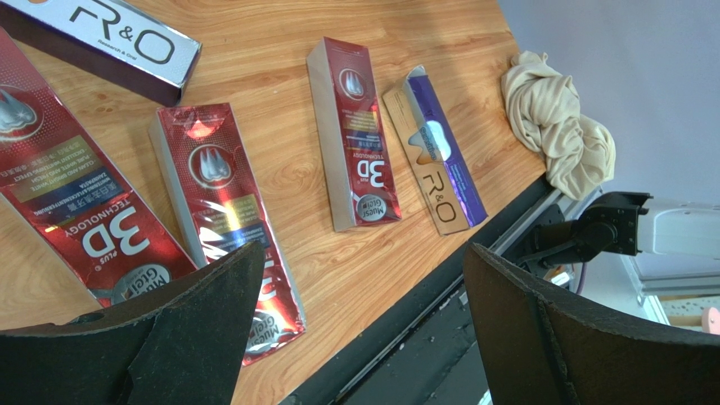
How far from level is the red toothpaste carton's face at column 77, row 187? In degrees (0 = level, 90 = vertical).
1°
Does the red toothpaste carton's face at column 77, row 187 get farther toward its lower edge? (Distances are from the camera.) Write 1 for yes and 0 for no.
0
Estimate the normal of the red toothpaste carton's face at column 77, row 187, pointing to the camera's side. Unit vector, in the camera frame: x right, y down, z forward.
x=0.56, y=-0.23, z=-0.79
